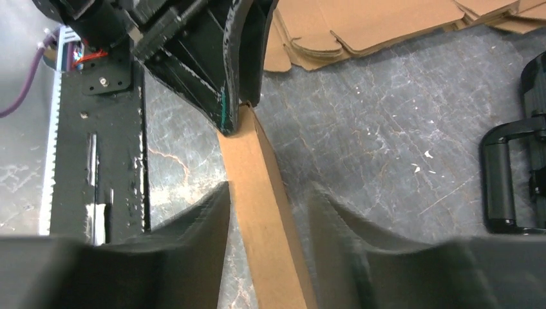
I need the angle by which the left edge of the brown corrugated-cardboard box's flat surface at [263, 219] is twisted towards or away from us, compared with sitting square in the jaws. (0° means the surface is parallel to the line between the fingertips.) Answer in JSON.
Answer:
{"direction": "away", "degrees": 1}
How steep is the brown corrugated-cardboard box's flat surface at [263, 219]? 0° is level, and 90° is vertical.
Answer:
2°
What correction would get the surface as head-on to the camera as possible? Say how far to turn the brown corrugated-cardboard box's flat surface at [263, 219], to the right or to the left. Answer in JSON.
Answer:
{"turn": "right", "degrees": 2}
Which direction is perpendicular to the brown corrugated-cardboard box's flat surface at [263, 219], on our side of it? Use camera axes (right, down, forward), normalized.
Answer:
(-0.01, -0.34, -0.94)
